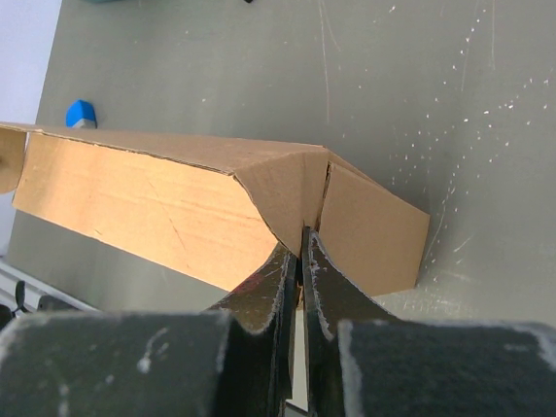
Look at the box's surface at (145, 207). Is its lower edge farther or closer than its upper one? closer
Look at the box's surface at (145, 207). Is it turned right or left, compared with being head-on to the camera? left
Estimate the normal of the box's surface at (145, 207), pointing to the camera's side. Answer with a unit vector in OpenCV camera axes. [-0.56, -0.09, -0.82]
